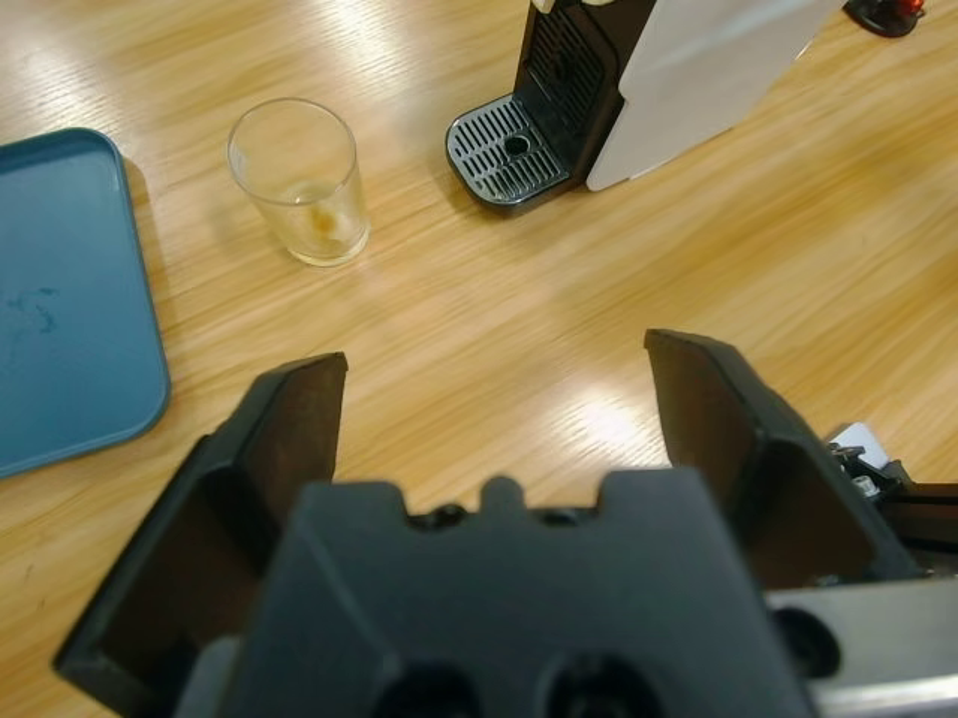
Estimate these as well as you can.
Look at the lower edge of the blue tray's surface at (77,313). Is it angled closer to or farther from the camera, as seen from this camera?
Closer.
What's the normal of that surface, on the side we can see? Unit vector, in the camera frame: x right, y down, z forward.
[0.10, -0.25, -0.96]
